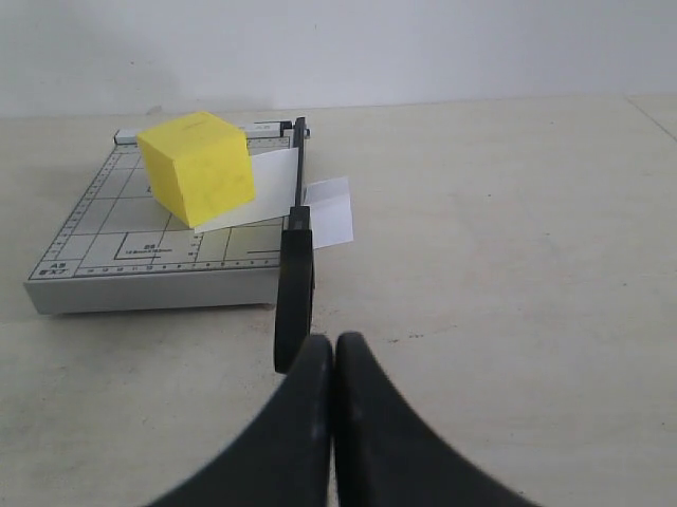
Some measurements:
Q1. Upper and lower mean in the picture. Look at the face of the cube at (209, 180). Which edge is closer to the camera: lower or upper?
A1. the upper edge

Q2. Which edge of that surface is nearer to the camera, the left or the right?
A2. the left edge

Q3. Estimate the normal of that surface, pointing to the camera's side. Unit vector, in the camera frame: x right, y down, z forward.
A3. [0.68, 0.45, -0.59]

